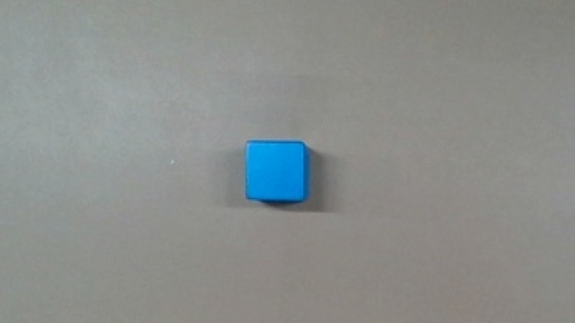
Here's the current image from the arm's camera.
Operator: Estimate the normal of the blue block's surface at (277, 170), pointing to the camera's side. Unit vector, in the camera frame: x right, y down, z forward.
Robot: x=-0.12, y=-0.06, z=-0.99
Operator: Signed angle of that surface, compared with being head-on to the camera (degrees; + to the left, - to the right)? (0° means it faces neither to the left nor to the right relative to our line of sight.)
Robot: 8
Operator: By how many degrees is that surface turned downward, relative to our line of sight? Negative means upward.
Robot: -3
